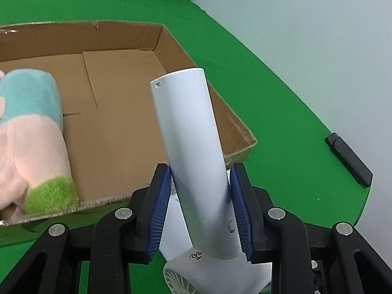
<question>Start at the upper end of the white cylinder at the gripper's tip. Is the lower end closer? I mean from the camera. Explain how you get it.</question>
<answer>Ends: lower column 222, row 260; upper column 174, row 72
Axis, upper to lower (right, down, forward): (0.23, 0.94, 0.26)
Result: Nope.</answer>
